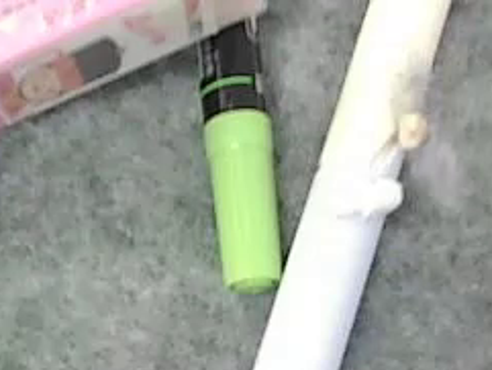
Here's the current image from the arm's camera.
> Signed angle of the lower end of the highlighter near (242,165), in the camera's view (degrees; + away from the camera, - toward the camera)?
-19
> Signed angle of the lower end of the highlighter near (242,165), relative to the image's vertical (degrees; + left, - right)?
-7
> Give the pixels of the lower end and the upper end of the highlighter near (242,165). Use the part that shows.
(257,293) and (225,24)
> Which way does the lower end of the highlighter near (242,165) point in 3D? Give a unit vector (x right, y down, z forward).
x=0.13, y=0.94, z=-0.30
